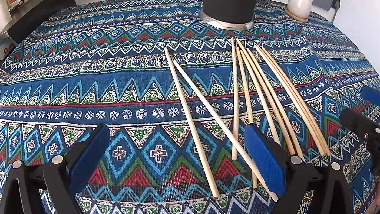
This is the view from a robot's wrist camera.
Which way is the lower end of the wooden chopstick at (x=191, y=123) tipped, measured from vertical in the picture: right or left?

Right.

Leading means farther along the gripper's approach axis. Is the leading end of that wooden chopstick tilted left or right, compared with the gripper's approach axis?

Left.

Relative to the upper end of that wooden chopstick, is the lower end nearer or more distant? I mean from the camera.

Nearer.

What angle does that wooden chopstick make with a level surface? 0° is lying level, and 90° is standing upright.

1 degree.

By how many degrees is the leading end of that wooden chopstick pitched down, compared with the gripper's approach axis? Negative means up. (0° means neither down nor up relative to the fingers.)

-28

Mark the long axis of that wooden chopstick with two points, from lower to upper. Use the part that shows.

(x=216, y=197) and (x=164, y=47)

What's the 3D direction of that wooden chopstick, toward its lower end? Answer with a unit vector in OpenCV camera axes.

x=0.29, y=0.78, z=-0.56

